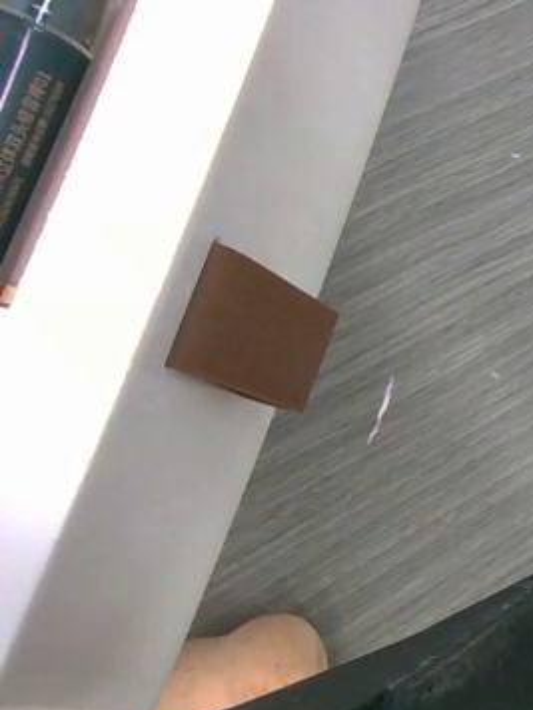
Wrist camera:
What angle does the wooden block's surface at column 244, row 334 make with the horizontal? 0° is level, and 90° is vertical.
75 degrees
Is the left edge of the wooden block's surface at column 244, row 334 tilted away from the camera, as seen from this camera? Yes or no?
no
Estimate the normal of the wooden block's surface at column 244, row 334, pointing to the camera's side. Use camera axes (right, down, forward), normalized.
x=0.83, y=0.14, z=-0.53
